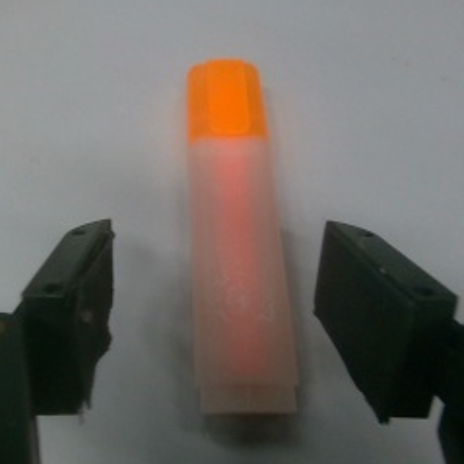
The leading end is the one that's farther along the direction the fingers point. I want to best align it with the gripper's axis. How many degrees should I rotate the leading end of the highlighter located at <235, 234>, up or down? turn it 48° down
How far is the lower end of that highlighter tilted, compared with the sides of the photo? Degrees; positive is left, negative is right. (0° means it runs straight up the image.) -5
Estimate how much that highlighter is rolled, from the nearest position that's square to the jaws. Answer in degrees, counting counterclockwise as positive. 1
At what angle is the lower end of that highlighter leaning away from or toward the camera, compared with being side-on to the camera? 27° toward the camera
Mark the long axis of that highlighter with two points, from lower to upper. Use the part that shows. <249, 413> and <221, 59>
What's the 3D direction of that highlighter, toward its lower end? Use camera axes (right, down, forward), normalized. x=0.07, y=0.92, z=-0.40
